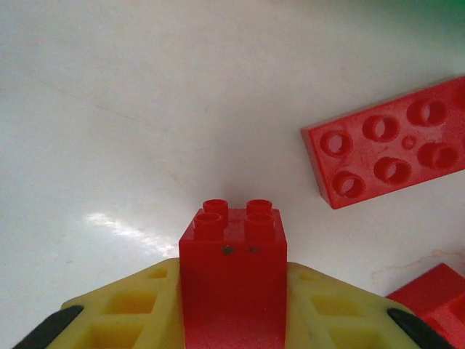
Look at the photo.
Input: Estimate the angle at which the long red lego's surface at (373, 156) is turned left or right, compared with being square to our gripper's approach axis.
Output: left by 5 degrees
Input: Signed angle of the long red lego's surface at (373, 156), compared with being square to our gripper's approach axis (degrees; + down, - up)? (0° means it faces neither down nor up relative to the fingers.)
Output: -17
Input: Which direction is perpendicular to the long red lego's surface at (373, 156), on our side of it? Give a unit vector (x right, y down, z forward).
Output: (-0.09, 0.17, -0.98)
